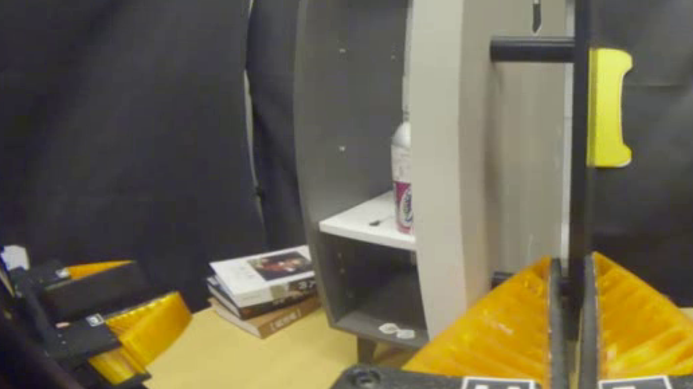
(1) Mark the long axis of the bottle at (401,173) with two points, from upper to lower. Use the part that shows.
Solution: (400,114) and (405,232)
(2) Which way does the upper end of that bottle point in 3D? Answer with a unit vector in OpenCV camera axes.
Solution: (-0.06, -0.95, -0.30)
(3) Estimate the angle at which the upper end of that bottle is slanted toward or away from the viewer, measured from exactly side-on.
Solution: 15° toward
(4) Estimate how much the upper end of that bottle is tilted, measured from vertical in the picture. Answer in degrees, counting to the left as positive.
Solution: 2
